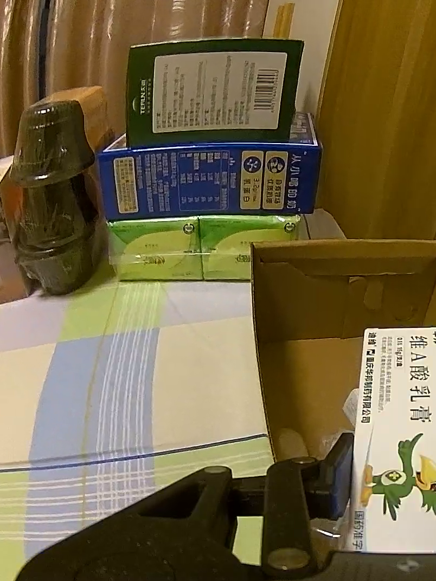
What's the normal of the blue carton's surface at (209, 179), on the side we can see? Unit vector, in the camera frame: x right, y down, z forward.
(-0.09, 0.59, -0.80)

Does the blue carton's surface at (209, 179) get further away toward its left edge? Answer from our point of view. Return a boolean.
true

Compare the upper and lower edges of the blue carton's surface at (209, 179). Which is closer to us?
upper

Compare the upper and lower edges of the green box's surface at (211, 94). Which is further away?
lower

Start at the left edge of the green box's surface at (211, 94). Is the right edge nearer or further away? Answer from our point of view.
nearer

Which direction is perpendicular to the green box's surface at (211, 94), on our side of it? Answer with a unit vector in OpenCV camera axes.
(-0.08, 0.59, -0.81)

